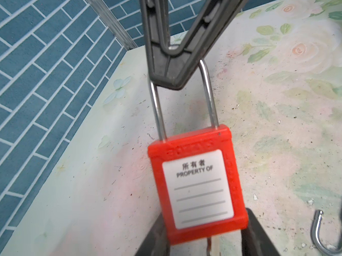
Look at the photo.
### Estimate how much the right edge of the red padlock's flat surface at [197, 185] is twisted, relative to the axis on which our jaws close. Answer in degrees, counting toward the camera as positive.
2

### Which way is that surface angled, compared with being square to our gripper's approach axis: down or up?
up

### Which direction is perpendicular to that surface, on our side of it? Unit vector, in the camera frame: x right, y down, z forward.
x=-0.22, y=0.03, z=-0.98

